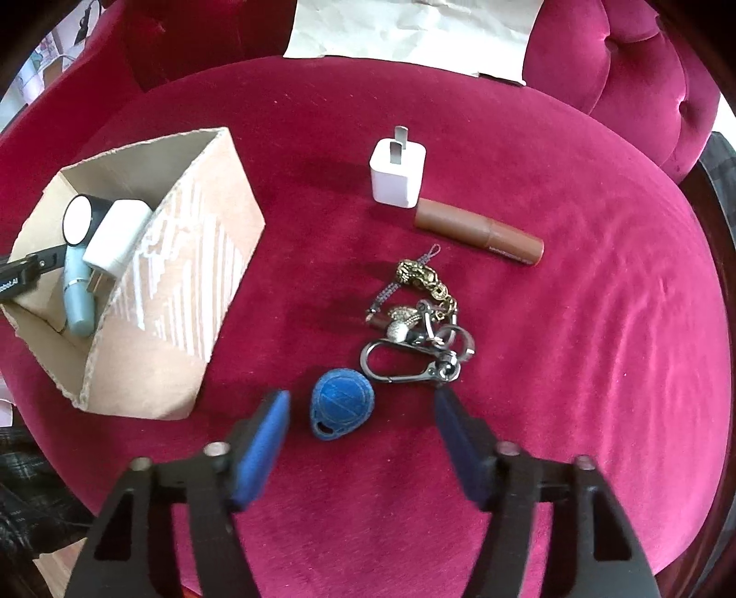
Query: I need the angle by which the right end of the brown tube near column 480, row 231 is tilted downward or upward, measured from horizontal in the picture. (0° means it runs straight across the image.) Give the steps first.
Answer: Ends: right column 542, row 254; left column 415, row 212
Result: 19 deg downward
